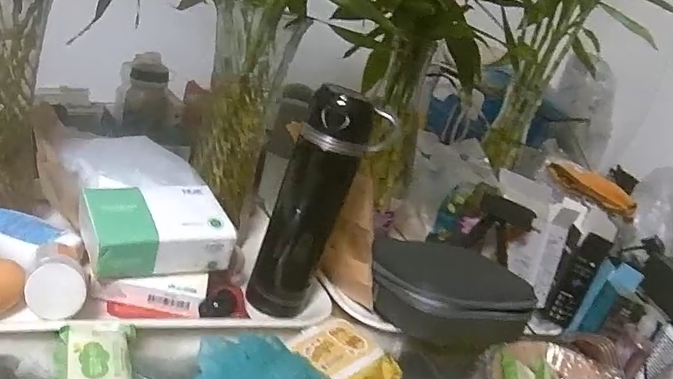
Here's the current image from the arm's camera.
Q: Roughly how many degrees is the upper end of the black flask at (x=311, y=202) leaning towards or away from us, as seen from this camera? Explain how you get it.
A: Ends: upper (x=353, y=91); lower (x=267, y=314)
Axis, lower to upper (right, down, forward): x=0.36, y=-0.87, z=-0.32
Result: 22° towards.
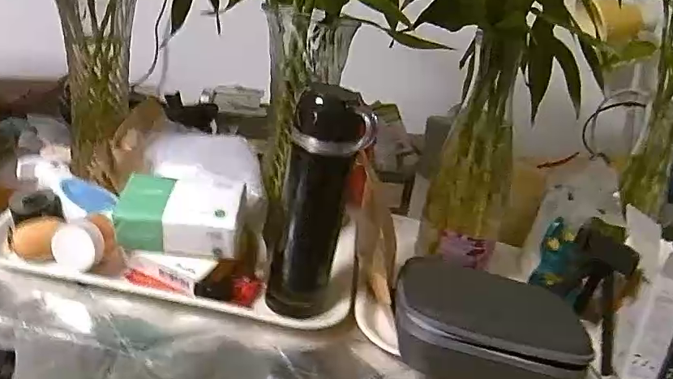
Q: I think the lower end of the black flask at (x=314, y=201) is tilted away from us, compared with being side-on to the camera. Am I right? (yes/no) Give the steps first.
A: Ends: lower (x=290, y=317); upper (x=334, y=85)
Axis, upper to lower (right, down, forward): x=-0.20, y=0.88, z=0.42
Result: Yes.
